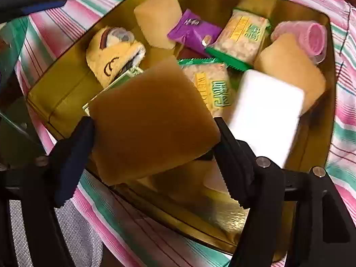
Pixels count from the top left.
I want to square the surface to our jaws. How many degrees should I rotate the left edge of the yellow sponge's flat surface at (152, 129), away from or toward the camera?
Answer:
turn it toward the camera by 14°
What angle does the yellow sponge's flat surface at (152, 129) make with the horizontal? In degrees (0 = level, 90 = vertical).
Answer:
17°
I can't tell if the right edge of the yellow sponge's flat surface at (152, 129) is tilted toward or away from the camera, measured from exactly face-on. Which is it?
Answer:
toward the camera
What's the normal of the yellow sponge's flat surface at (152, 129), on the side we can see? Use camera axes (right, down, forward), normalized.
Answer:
x=-0.11, y=-0.08, z=-0.99
